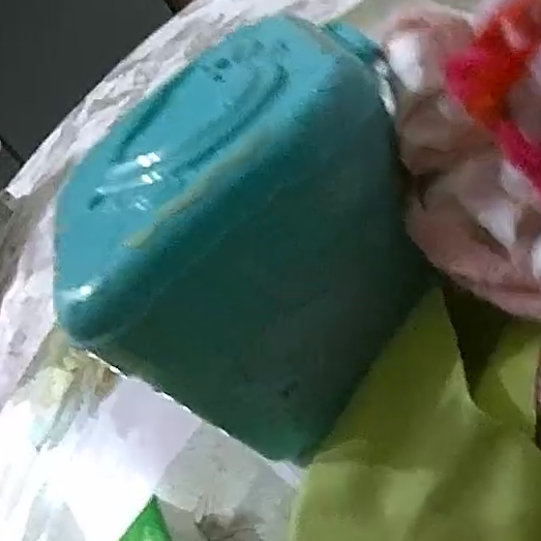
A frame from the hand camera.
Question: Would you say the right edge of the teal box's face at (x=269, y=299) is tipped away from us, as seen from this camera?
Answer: Yes.

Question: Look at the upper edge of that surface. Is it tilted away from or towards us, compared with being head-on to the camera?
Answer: Towards.

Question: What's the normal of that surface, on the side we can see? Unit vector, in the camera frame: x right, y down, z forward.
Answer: [0.31, 0.56, -0.77]

